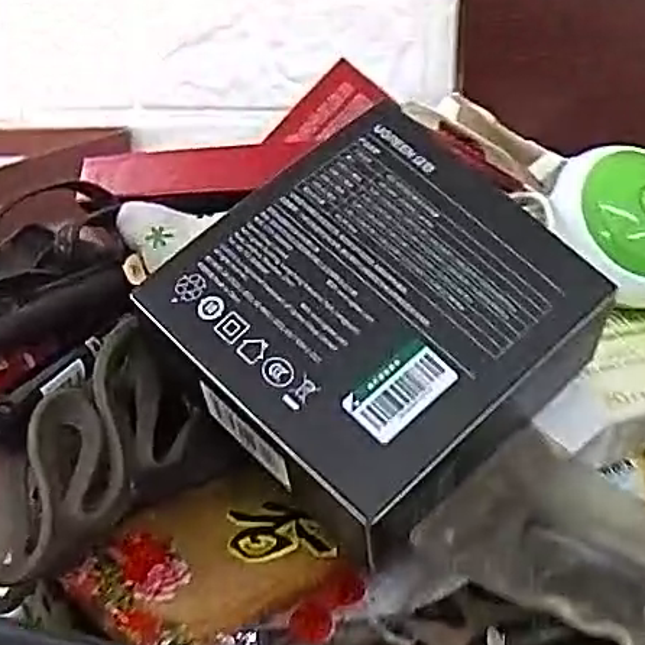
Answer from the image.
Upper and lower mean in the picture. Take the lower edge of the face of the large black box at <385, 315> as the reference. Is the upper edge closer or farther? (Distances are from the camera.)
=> farther
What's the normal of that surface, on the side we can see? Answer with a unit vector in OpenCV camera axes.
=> [-0.05, -0.51, -0.86]
